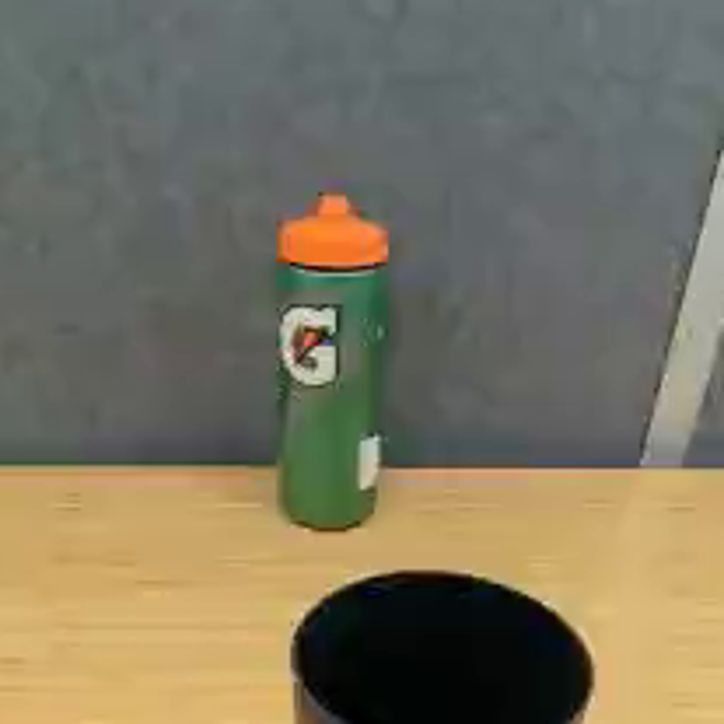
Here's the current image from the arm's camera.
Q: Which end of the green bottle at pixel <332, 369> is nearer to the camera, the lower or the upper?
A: Upper.
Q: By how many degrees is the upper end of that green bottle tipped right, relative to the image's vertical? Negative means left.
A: 3
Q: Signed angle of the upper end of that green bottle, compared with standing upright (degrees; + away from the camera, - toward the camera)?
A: 1
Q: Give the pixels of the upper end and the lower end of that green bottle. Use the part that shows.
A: <342, 194> and <323, 527>
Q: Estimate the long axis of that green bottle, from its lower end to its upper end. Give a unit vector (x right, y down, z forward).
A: x=0.07, y=-0.95, z=-0.31
